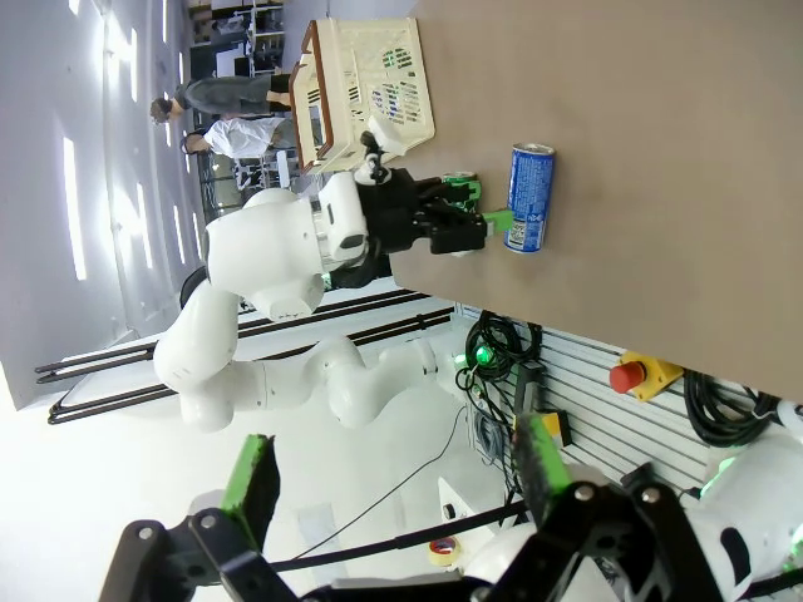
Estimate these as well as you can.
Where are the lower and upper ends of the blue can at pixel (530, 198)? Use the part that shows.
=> (526, 252) and (533, 143)
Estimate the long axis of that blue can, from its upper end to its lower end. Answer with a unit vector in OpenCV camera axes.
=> x=0.04, y=0.86, z=0.51
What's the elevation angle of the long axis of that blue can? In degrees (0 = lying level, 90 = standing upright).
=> 1 deg
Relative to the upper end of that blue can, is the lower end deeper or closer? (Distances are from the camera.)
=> deeper
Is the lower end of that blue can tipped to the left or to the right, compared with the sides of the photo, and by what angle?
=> 4 deg to the left
